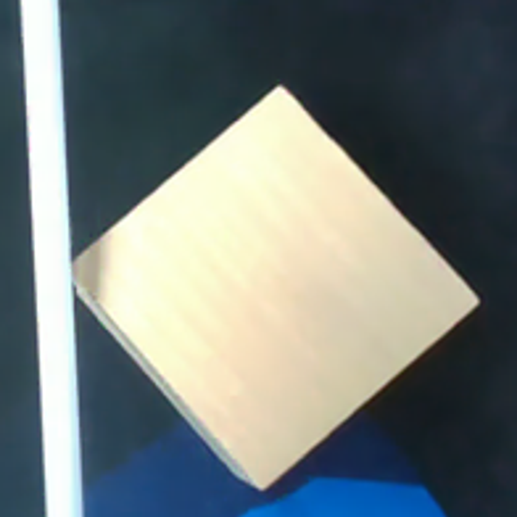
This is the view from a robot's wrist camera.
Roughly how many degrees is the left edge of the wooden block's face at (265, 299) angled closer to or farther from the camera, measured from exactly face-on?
6 degrees closer

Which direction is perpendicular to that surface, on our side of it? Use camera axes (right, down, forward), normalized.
x=0.10, y=-0.15, z=-0.98

